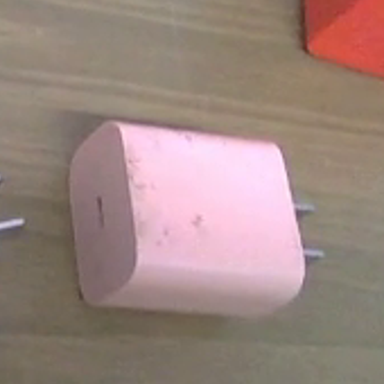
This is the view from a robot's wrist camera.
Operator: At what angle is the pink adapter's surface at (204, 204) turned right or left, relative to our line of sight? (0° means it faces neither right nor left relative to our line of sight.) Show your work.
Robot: Normal (right, down, forward): [0.53, -0.40, -0.75]
Result: Right by 36°.
